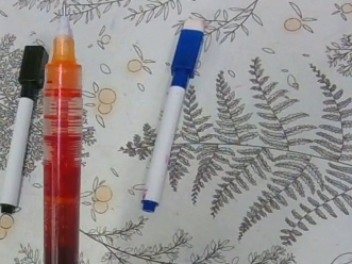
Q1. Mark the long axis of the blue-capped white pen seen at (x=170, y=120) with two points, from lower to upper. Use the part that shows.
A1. (x=146, y=211) and (x=196, y=19)

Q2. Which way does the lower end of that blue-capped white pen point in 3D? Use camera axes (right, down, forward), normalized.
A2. [-0.21, 0.91, -0.35]

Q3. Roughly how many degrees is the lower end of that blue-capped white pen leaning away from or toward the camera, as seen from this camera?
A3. 22 degrees toward the camera

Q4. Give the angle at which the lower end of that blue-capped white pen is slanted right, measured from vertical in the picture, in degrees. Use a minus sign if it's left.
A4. -15

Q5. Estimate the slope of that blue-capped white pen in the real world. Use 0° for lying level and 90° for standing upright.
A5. 1 degree

